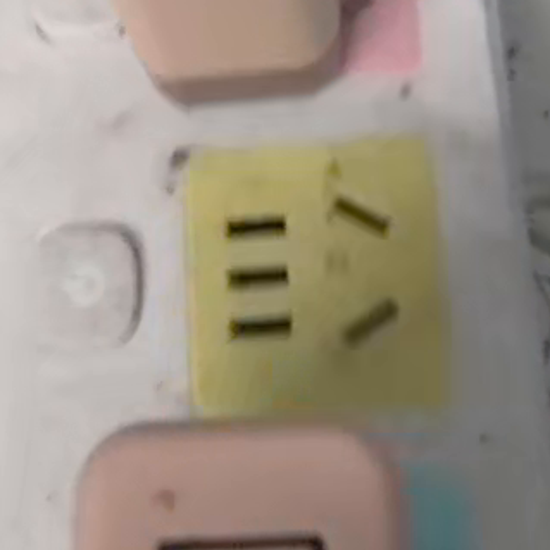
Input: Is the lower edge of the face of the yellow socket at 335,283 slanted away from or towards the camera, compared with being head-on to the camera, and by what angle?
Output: Towards by 11°.
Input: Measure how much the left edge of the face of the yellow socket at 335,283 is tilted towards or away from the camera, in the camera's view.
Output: Away by 3°.
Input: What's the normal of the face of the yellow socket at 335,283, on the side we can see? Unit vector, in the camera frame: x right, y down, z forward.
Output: x=-0.09, y=-0.19, z=-0.98
